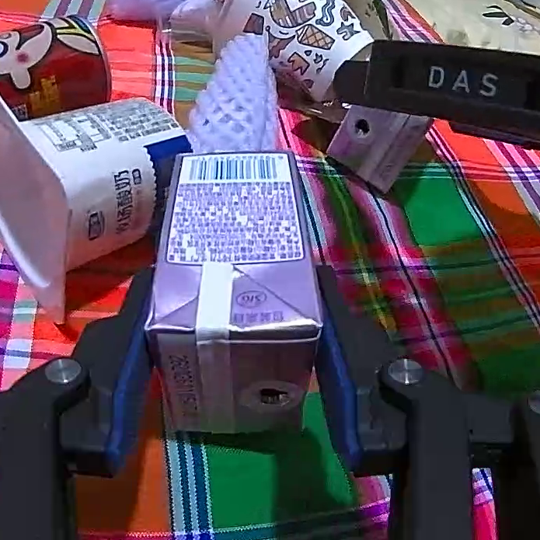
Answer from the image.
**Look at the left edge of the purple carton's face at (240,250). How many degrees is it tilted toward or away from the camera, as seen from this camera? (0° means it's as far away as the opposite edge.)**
5 deg toward

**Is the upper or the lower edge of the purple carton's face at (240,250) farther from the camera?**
upper

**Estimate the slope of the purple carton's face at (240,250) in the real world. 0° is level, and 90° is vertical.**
8 deg

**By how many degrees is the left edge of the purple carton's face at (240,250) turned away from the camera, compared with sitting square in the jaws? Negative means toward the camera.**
-2

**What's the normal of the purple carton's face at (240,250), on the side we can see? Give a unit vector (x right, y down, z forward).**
x=0.11, y=-0.62, z=-0.77

